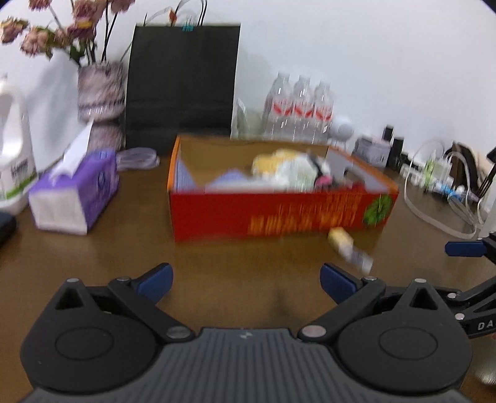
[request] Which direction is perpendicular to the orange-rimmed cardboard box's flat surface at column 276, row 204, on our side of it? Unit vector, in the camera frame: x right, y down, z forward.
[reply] [0.23, 0.53, -0.82]
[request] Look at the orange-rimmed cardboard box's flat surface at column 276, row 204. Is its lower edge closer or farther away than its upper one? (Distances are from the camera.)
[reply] farther away
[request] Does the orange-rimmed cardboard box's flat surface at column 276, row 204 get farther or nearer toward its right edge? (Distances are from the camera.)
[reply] farther
